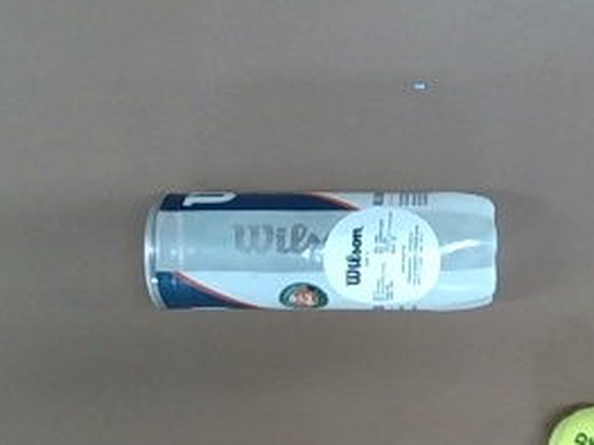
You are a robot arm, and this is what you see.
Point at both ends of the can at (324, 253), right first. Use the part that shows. (496, 253) and (145, 253)
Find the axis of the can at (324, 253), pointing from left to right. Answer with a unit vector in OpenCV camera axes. [0.99, 0.00, -0.15]
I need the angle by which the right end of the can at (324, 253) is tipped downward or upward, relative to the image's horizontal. 0 degrees
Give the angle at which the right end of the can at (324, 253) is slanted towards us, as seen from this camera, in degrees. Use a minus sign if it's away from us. 7
